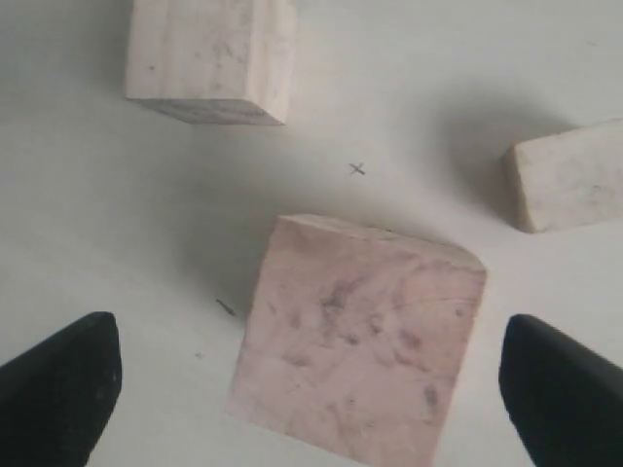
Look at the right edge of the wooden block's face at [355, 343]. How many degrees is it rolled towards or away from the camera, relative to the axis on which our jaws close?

16° towards the camera

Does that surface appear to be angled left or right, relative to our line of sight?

left

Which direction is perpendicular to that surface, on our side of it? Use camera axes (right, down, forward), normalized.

(-0.25, 0.05, -0.97)

